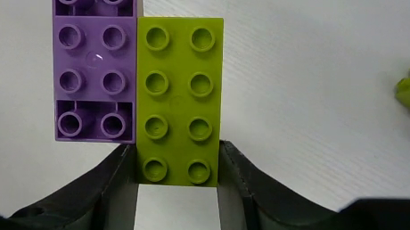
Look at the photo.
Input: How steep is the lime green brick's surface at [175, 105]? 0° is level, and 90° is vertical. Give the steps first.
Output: Normal (right, down, forward): x=0.01, y=0.16, z=-0.99
Up: x=-0.07, y=-0.07, z=-0.99
Result: 14°
